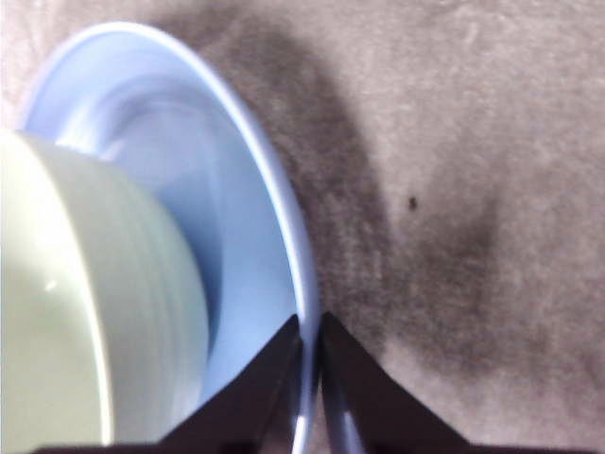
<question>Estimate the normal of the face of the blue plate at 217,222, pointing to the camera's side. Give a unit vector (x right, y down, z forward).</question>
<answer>x=-0.62, y=0.09, z=-0.78</answer>
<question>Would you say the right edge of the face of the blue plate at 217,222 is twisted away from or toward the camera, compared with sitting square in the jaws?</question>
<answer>toward the camera</answer>
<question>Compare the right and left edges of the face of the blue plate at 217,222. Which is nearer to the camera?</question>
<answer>the right edge</answer>
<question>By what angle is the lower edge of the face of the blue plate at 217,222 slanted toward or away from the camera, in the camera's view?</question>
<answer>7° away from the camera</answer>
